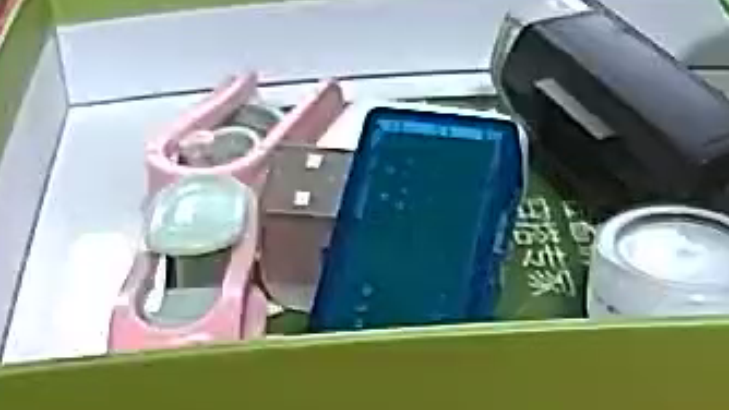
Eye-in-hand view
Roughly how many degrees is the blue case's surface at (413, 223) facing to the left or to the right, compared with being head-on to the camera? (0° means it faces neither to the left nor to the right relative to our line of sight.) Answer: Left by 3 deg
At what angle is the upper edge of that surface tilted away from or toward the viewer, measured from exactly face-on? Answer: Away by 32 deg
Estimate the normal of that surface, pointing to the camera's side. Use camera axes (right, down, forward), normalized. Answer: (-0.07, -0.54, -0.84)
